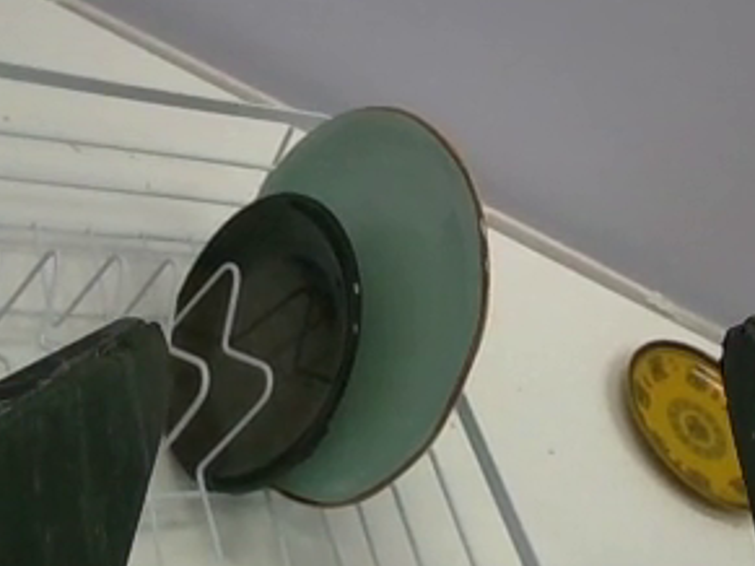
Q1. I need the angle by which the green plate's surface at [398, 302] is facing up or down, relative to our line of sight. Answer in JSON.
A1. {"direction": "up", "degrees": 12}

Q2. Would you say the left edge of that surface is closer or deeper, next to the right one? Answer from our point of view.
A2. deeper

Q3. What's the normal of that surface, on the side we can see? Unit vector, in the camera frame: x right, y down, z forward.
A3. x=-0.72, y=-0.16, z=-0.67

